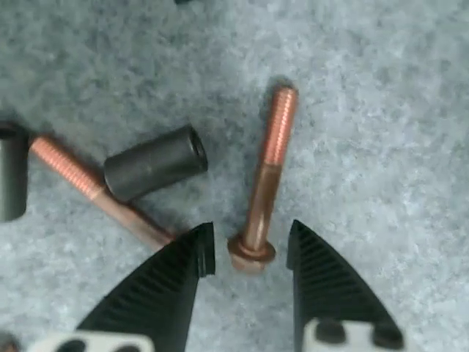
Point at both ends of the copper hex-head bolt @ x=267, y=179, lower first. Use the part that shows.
x=245, y=272 and x=289, y=86
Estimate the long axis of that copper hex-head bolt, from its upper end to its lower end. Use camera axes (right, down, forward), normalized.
[-0.19, 0.93, 0.30]
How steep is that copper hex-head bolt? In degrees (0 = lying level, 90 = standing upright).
6 degrees
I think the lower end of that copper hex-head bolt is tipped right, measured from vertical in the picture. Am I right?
nope
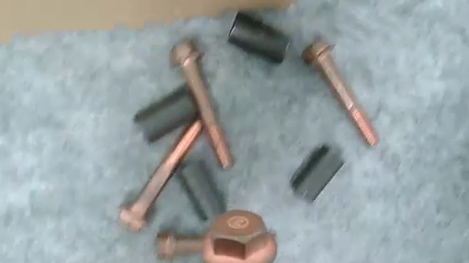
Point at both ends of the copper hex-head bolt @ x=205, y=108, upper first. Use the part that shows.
x=180, y=41 and x=228, y=168
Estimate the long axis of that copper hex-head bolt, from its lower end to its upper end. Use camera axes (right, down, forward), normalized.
[-0.35, -0.94, -0.04]
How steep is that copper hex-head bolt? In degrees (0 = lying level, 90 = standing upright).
5 degrees
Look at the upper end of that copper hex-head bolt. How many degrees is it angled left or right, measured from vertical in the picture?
left by 21 degrees
